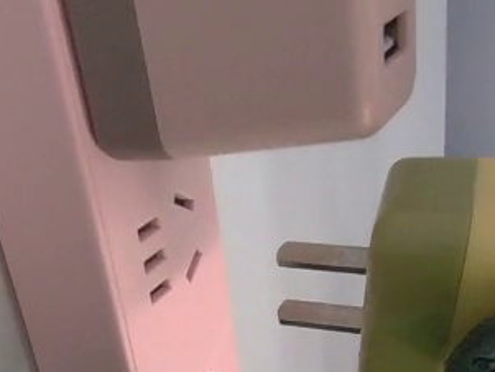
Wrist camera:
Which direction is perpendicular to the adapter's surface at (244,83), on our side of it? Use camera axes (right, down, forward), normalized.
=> (-0.34, 0.32, -0.88)
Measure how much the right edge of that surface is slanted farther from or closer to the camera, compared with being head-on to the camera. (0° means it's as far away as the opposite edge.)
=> Closer to the camera by 20 deg
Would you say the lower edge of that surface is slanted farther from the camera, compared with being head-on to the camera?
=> Yep
